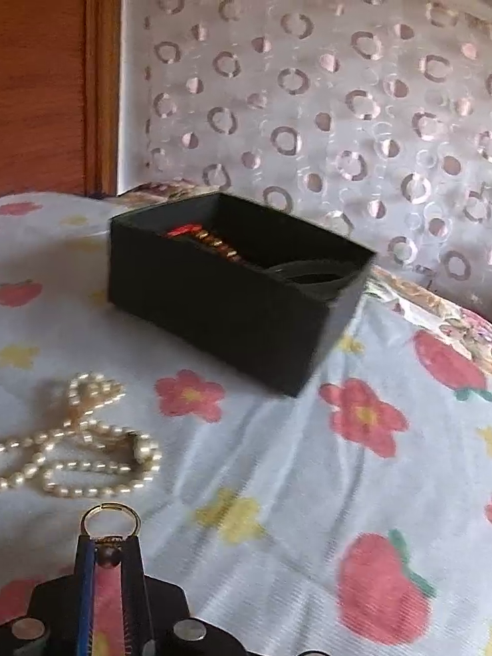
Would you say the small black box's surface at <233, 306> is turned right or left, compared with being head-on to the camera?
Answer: left
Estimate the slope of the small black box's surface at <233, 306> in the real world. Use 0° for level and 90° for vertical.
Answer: 90 degrees
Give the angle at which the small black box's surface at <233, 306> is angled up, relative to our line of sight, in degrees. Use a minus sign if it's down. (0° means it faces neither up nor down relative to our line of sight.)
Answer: -22
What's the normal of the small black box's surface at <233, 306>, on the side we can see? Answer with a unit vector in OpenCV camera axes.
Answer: x=-0.45, y=0.37, z=-0.81
